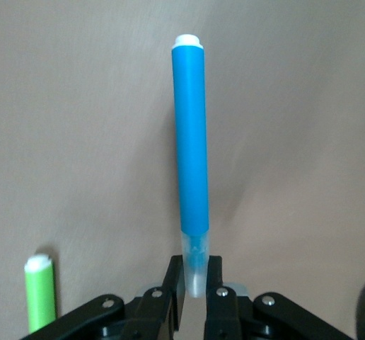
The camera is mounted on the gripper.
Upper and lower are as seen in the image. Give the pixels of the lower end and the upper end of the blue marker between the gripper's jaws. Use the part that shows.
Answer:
(196, 297) and (188, 35)
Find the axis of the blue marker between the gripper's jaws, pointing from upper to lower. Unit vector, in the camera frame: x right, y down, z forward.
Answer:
x=0.04, y=0.97, z=0.23
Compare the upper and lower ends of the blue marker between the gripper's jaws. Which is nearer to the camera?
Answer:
Upper
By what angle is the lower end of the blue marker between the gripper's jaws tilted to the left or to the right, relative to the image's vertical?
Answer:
Right by 2°
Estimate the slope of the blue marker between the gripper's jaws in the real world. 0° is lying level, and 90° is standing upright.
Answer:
7°
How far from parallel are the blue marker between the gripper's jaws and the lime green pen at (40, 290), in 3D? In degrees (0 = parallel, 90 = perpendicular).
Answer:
7°
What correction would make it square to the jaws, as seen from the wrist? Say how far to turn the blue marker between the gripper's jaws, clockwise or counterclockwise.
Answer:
0°
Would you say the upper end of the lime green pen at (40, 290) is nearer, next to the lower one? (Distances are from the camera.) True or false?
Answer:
True
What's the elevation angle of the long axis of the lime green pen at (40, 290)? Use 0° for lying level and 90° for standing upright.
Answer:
1°
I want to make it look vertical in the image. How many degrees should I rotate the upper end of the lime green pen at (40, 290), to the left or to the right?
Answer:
Turn it right by 4°
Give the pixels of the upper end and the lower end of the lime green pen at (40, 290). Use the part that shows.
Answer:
(37, 254) and (43, 329)
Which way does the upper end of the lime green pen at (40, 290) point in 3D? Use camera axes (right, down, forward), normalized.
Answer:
x=0.00, y=-0.99, z=-0.13
